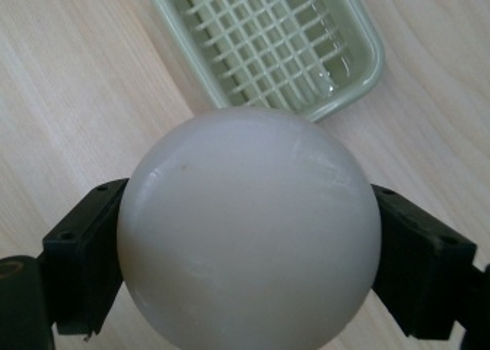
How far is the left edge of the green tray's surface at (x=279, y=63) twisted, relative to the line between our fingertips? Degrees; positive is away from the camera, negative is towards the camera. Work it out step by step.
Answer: Normal (right, down, forward): [0.06, 0.22, -0.97]
Line between the fingertips: [0.99, 0.01, 0.12]
Result: 3
